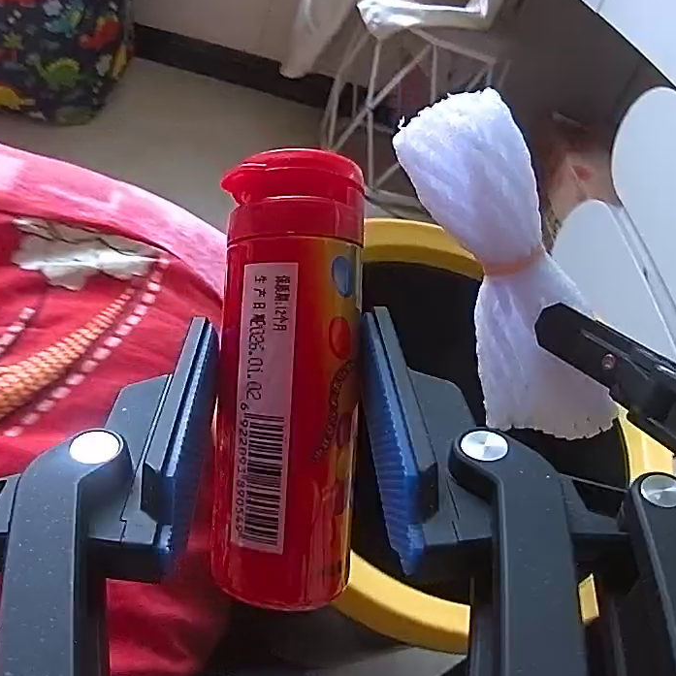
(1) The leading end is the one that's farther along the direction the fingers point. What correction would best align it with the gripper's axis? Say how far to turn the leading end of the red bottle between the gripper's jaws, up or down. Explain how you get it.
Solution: Ends: upper (299, 148); lower (276, 612)
Axis, lower to upper (right, down, forward): x=0.03, y=-1.00, z=0.04
Fingers: x=-0.10, y=-0.49, z=0.87
Result: turn it 59 deg down
